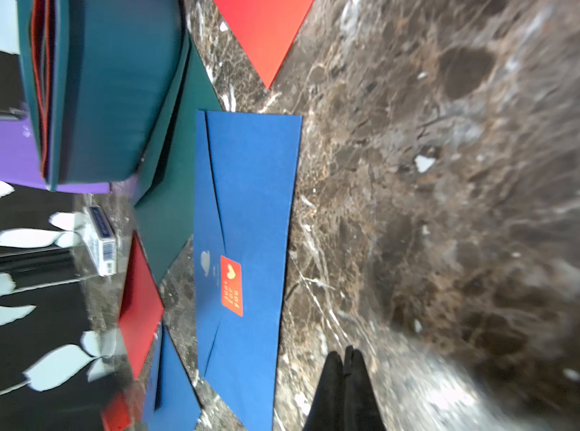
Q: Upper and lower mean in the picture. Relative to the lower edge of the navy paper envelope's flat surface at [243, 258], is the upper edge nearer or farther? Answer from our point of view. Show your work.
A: Normal (right, down, forward): (-0.73, 0.09, -0.68)
Result: nearer
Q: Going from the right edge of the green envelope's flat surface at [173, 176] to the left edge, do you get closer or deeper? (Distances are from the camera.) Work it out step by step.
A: Normal (right, down, forward): (-0.73, 0.10, -0.68)
Result: deeper
